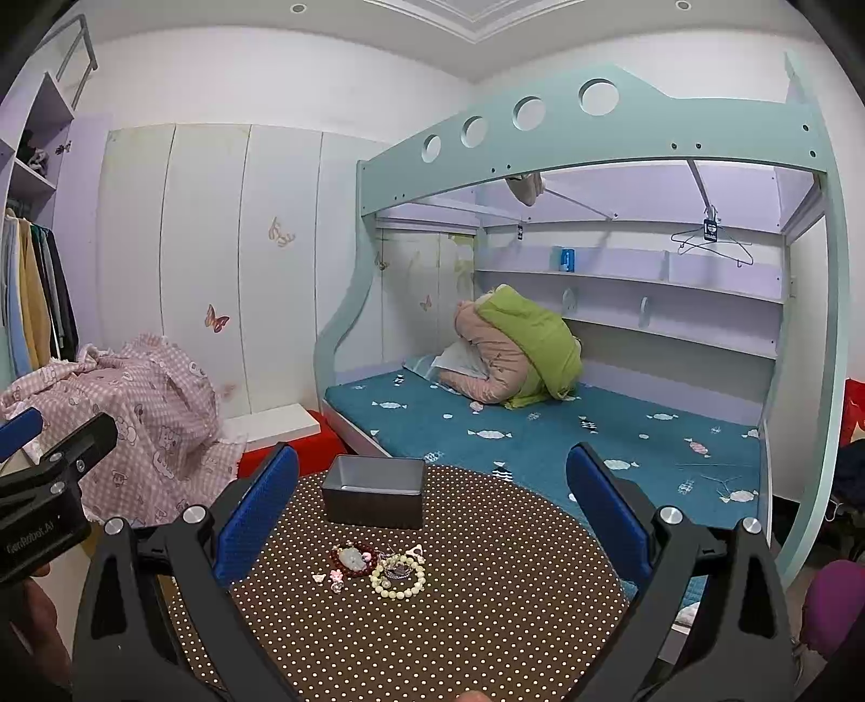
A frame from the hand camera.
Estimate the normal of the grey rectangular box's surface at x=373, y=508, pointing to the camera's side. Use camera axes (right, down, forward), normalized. (-0.04, 0.24, -0.97)
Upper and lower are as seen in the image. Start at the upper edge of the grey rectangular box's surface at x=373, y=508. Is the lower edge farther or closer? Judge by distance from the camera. Farther
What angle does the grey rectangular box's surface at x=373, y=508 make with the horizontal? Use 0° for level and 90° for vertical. 90 deg
